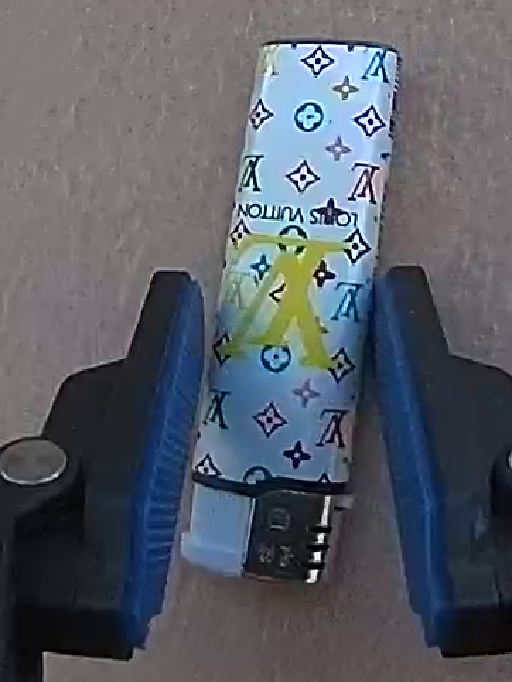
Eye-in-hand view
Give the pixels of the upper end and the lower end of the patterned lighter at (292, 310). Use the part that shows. (324, 39) and (257, 579)
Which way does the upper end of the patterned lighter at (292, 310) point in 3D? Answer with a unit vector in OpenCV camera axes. [0.13, -0.99, 0.01]
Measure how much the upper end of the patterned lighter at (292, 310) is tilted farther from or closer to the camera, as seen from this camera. Farther from the camera by 3°.
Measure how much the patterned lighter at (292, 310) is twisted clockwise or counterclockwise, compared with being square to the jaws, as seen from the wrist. Clockwise by 8°.
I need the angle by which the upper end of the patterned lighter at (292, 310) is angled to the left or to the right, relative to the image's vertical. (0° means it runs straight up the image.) To the right by 7°.
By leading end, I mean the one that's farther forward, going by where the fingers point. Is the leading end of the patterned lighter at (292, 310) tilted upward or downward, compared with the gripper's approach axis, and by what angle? Upward by 57°.
